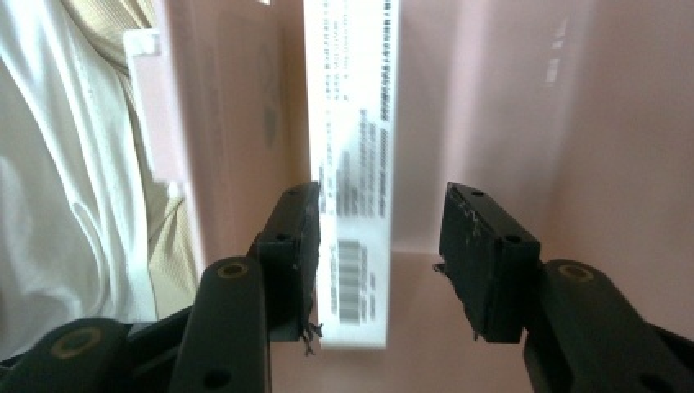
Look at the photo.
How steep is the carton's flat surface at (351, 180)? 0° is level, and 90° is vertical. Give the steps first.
Normal (right, down, forward): [-0.10, 0.36, -0.93]
Up: [-0.15, 0.36, -0.92]
Result: 3 degrees
